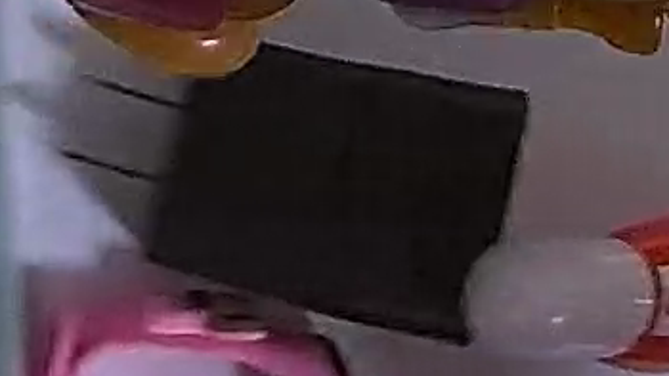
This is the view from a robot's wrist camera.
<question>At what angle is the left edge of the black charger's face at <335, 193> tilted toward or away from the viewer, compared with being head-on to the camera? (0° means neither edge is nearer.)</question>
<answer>8° toward the viewer.</answer>
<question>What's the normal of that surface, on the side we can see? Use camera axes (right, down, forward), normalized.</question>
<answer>x=0.14, y=0.03, z=-0.99</answer>
